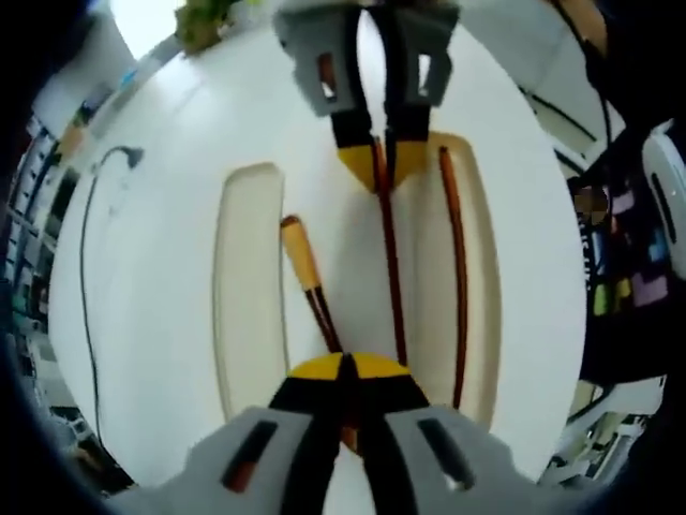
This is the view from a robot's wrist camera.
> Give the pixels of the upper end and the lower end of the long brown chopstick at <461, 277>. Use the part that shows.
<441, 147> and <455, 407>
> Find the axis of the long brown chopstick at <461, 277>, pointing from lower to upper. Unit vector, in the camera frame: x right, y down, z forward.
x=0.04, y=-0.97, z=0.25
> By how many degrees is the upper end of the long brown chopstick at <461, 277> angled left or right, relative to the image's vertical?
left by 3°
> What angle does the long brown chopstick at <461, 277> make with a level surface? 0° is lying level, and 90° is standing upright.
2°
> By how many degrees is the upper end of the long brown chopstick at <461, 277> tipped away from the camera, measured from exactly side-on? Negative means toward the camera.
12
